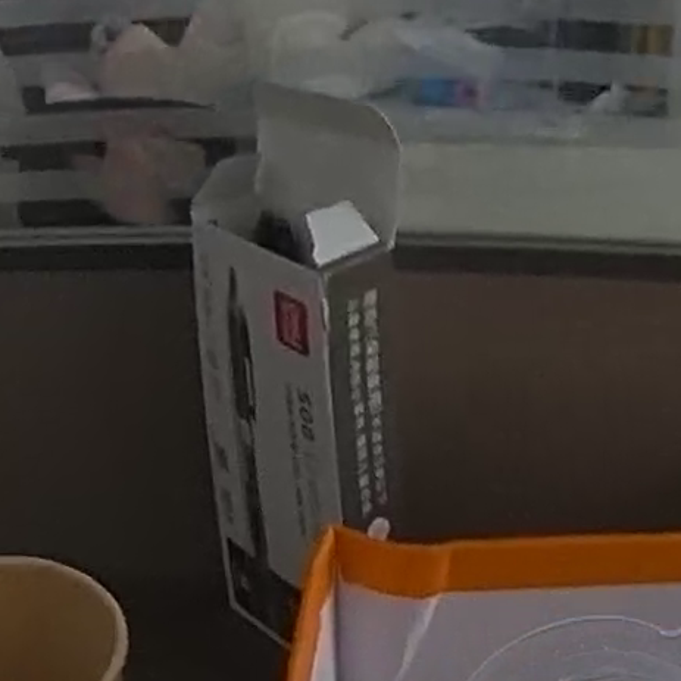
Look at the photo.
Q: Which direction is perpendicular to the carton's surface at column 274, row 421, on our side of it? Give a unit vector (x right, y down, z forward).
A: [-0.79, 0.29, -0.54]
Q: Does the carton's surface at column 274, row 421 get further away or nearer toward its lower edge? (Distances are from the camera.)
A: Further away.
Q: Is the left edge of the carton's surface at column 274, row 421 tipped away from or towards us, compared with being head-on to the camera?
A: Away.
